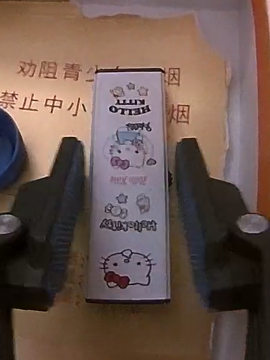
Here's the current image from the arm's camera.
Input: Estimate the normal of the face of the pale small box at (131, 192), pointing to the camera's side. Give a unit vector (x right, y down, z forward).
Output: x=-0.05, y=-0.23, z=-0.97
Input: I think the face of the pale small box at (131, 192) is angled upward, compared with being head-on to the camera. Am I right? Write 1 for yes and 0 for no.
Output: 1
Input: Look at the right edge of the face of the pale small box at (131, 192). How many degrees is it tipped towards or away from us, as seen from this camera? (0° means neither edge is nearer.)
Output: 3° towards us
